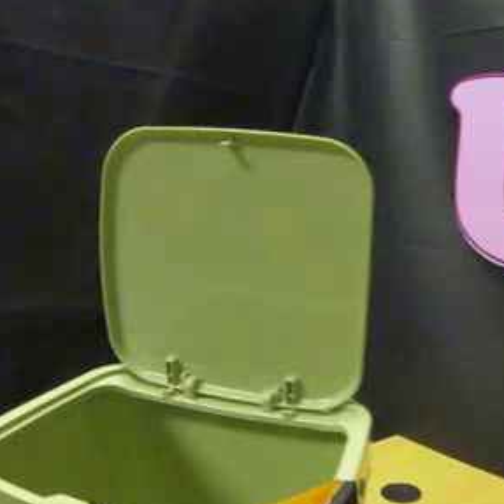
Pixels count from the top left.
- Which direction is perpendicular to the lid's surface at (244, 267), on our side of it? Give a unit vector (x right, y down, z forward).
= [-0.32, 0.14, -0.94]
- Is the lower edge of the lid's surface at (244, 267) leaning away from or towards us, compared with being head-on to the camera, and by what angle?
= 10 deg away
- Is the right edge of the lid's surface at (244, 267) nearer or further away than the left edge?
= nearer
